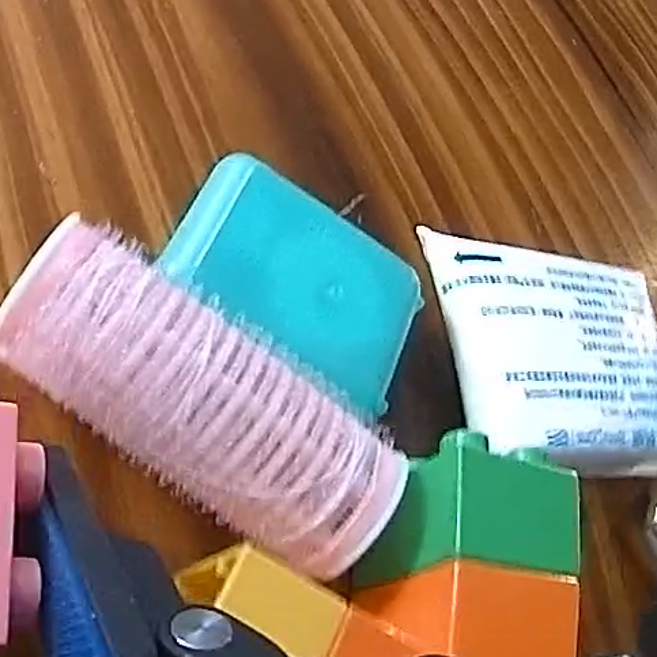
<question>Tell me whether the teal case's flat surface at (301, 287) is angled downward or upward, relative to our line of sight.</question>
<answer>up</answer>
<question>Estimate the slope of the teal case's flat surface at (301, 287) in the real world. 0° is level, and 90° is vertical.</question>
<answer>0°</answer>
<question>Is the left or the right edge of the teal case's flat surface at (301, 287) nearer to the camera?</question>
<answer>left</answer>
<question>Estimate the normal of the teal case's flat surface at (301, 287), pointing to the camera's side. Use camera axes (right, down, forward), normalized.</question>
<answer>x=0.51, y=-0.43, z=-0.74</answer>
